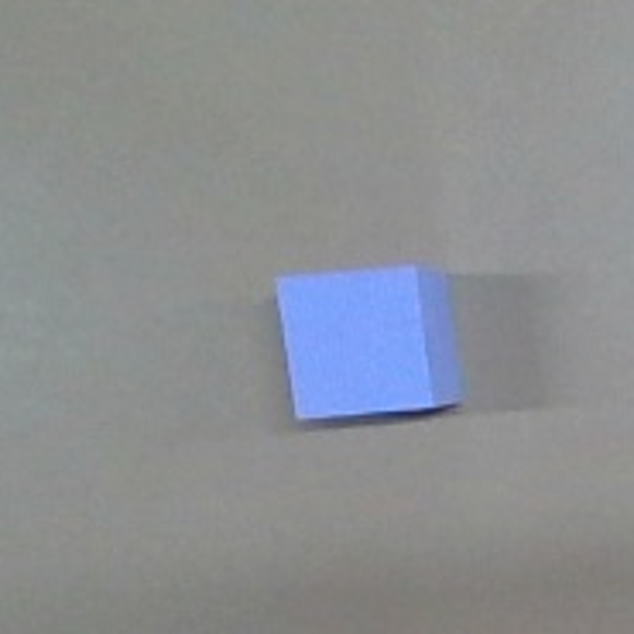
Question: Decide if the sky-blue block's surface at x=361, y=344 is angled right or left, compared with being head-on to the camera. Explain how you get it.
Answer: Normal (right, down, forward): (-0.32, 0.04, -0.95)
Result: Left.

